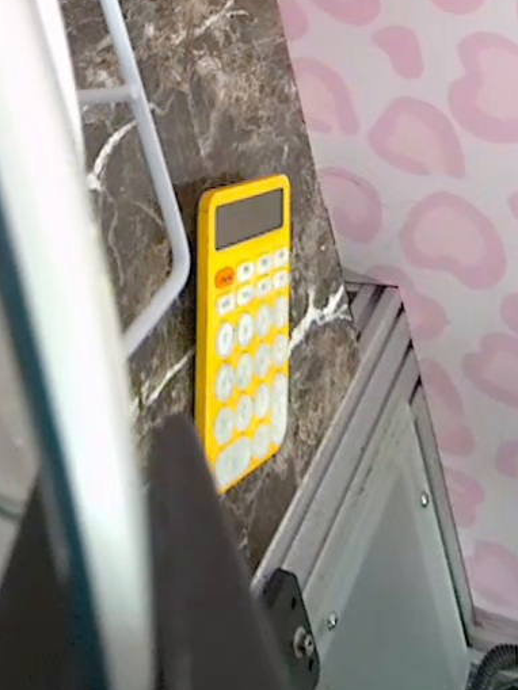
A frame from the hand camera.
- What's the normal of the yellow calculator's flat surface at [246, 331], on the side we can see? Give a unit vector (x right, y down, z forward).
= (0.86, 0.17, -0.47)
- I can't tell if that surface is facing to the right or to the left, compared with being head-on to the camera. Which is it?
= Right.
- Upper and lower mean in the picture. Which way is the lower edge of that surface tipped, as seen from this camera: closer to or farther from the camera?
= Farther.
